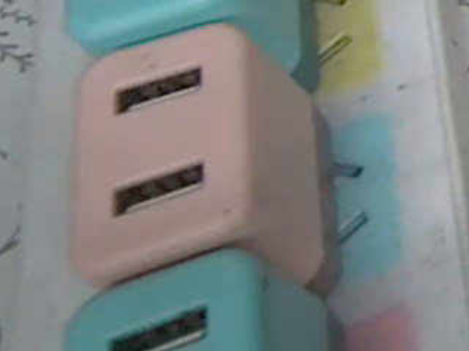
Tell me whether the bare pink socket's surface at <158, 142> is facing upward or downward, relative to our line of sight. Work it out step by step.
Normal (right, down, forward): (-0.37, -0.38, -0.85)
Result: up
